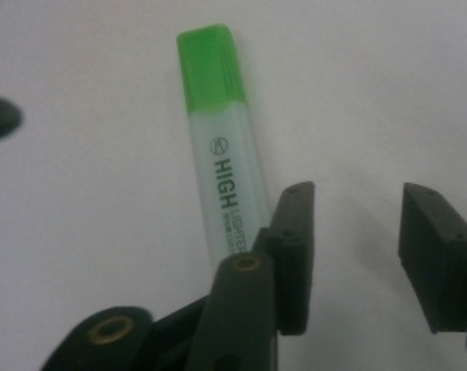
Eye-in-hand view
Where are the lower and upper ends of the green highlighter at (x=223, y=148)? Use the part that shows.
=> (x=245, y=259) and (x=200, y=26)
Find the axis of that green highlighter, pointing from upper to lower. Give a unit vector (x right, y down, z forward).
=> x=0.18, y=0.95, z=-0.24
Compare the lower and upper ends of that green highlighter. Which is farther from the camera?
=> Upper.
